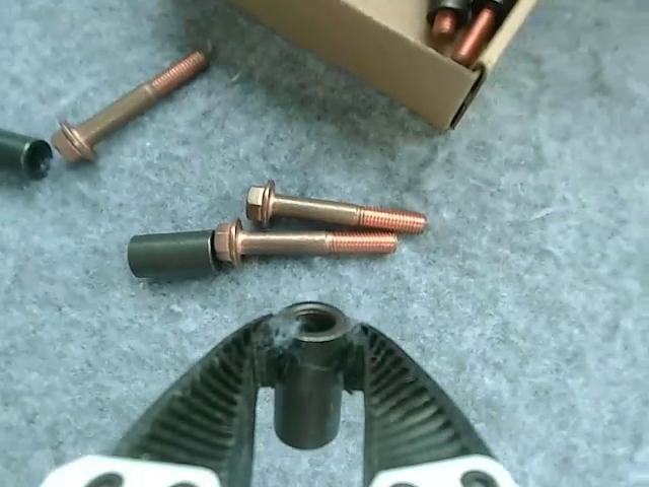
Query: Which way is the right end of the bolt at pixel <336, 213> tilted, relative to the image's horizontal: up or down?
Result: down
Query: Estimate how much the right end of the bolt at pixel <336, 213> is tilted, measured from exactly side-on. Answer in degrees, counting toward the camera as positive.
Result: -1
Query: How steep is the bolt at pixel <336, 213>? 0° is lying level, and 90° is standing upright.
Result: 5°
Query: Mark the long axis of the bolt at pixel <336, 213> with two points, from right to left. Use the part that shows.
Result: <426, 225> and <247, 200>
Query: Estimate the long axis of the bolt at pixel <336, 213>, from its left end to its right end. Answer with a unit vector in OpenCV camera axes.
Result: (0.99, 0.14, 0.01)
